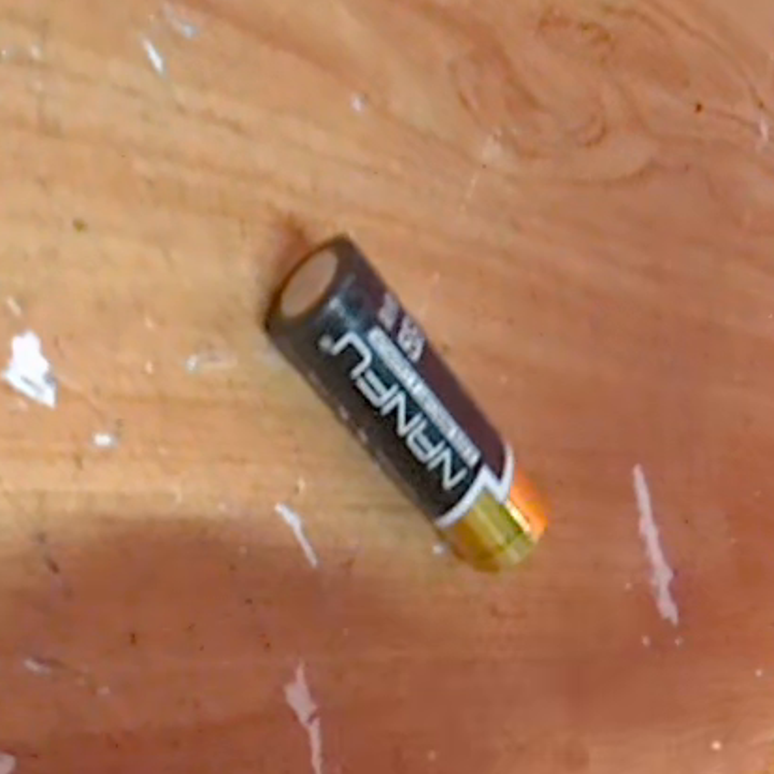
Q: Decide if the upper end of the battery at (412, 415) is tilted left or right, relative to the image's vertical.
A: Left.
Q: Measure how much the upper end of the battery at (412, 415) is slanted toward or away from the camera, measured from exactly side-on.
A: Toward the camera by 29 degrees.
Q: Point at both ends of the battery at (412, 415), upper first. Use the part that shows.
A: (294, 266) and (524, 557)
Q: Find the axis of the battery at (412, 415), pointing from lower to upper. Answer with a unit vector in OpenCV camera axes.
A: [-0.60, -0.66, -0.45]
